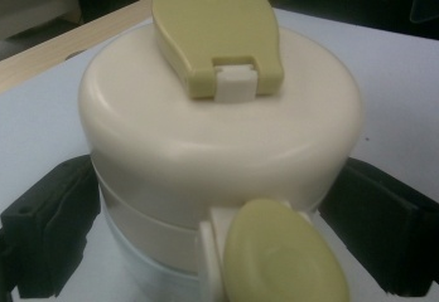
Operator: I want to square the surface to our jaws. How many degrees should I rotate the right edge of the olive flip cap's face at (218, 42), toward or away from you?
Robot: Turn it 3° toward me
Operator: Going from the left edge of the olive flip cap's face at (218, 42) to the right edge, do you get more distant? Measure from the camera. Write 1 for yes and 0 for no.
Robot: 1
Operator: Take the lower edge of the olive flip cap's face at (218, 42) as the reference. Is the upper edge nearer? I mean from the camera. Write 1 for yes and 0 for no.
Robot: 0
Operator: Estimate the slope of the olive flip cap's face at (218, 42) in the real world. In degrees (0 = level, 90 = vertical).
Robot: 11°
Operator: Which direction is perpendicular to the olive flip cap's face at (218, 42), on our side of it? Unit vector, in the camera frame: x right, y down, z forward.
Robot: (0.16, -0.53, -0.84)
